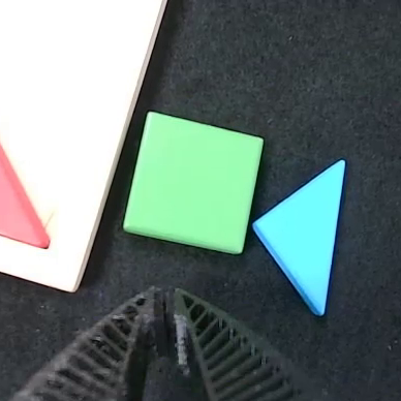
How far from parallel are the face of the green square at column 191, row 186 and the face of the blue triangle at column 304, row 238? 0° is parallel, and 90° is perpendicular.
1 degree

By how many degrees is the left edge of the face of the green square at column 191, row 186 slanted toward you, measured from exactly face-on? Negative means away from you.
4

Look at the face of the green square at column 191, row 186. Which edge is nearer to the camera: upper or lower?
the lower edge

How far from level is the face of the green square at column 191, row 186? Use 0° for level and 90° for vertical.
1 degree

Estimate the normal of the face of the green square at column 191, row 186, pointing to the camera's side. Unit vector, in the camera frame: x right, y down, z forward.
x=0.09, y=-0.14, z=-0.99

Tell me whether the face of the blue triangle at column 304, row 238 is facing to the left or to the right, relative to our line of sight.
to the right

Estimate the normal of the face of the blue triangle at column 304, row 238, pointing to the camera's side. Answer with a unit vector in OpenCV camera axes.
x=0.08, y=-0.15, z=-0.99

